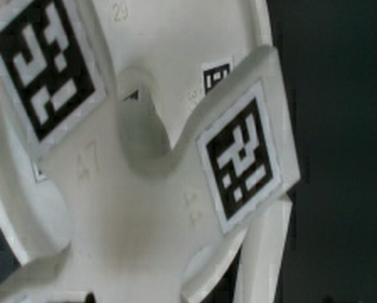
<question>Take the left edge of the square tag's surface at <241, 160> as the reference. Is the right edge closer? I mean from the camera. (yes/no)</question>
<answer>No</answer>
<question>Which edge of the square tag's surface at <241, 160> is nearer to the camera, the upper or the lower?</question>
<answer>The upper edge</answer>
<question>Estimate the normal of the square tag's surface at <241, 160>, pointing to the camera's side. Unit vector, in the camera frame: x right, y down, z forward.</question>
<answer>(0.16, 0.31, -0.94)</answer>
